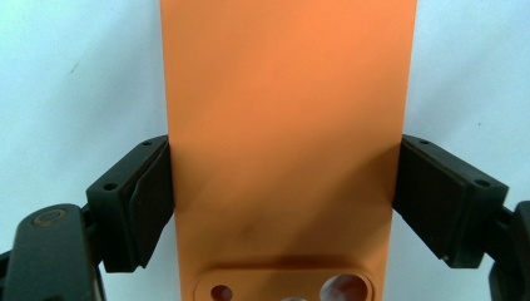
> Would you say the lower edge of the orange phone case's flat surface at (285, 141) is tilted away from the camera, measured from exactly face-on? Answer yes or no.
yes
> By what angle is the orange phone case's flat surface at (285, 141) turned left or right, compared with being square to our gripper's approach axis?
right by 1°
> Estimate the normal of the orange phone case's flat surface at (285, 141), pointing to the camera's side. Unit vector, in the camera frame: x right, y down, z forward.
[0.02, 0.22, -0.98]
